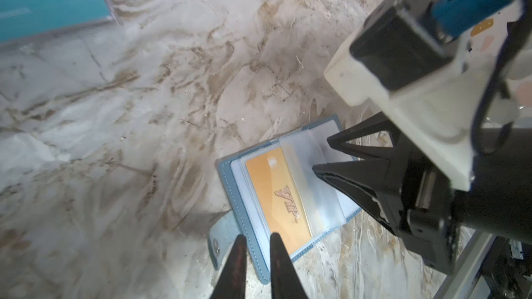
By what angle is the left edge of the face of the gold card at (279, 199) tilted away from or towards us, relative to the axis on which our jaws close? 21 degrees towards us
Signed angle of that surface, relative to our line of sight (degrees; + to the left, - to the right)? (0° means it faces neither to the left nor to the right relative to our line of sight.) -28
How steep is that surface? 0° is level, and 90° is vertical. 1 degree
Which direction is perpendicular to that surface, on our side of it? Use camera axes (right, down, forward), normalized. [0.41, -0.21, -0.89]
